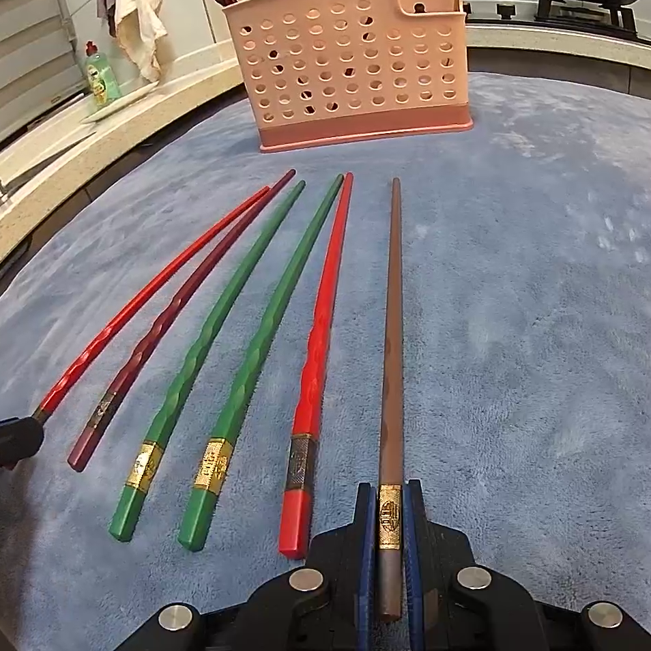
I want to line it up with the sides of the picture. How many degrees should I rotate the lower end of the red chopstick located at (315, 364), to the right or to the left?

Turn it 9° right.

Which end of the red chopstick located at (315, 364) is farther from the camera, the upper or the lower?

Upper.

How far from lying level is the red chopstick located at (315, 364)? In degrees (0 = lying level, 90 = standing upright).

1°.

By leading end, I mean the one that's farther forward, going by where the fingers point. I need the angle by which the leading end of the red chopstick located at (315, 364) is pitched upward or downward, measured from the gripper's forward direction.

39° up.

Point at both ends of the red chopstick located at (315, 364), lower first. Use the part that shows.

(291, 558) and (350, 173)

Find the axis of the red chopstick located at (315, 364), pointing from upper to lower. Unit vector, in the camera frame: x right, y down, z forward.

(-0.11, 0.70, -0.71)

